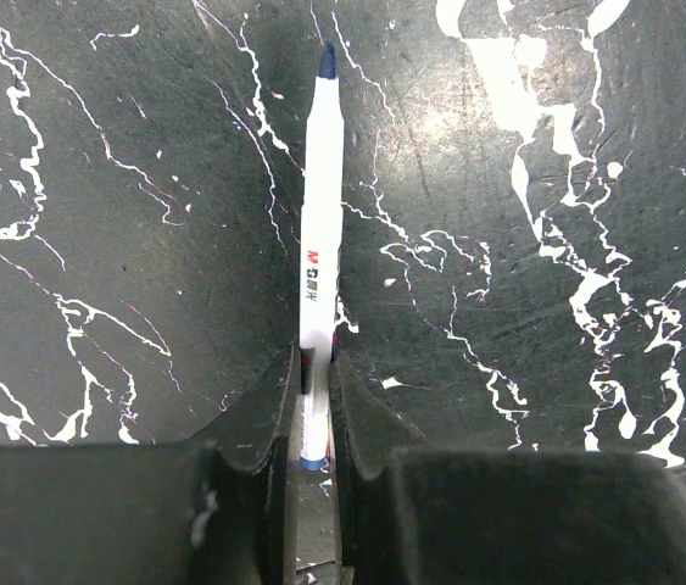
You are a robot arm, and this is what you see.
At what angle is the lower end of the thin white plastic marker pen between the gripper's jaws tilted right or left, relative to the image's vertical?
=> 2 deg left
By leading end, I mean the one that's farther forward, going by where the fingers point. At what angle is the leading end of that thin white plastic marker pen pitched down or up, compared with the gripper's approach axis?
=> 73 deg up
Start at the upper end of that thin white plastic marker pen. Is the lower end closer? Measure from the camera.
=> No
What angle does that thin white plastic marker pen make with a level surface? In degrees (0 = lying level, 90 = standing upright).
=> 2 deg
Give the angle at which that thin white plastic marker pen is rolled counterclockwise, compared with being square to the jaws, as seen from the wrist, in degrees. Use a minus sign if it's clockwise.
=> -2
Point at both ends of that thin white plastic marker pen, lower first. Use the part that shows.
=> (311, 469) and (327, 43)
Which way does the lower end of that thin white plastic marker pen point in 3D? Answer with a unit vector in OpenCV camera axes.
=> (-0.06, 0.84, 0.54)
